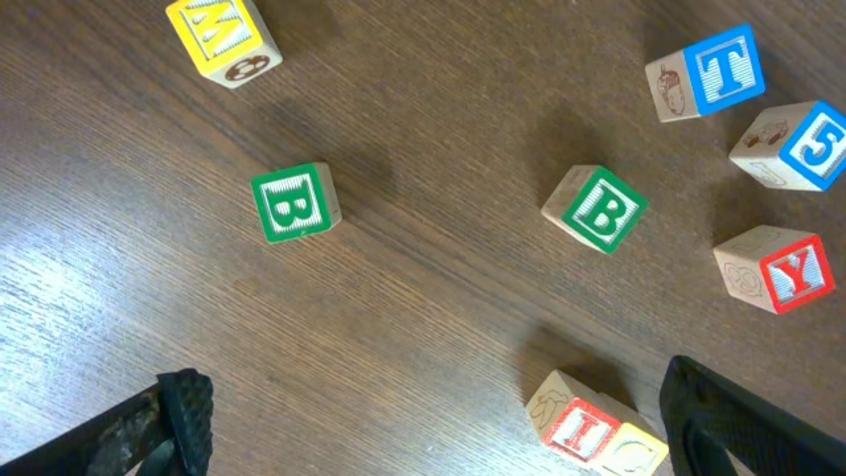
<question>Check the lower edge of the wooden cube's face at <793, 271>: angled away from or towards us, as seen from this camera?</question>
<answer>Away.</answer>
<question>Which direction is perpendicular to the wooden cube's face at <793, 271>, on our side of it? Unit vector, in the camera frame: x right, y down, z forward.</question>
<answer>[0.00, 0.16, -0.99]</answer>
